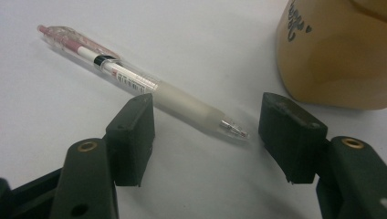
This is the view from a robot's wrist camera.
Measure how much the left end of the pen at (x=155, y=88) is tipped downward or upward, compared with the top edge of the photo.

29° up

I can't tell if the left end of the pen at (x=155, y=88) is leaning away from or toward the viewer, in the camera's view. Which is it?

away

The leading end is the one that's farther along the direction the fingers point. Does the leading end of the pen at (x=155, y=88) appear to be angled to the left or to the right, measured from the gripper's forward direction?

left

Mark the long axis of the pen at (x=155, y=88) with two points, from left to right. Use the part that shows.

(x=39, y=24) and (x=247, y=139)

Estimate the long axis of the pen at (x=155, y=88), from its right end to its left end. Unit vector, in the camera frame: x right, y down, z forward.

x=-0.86, y=-0.47, z=0.20

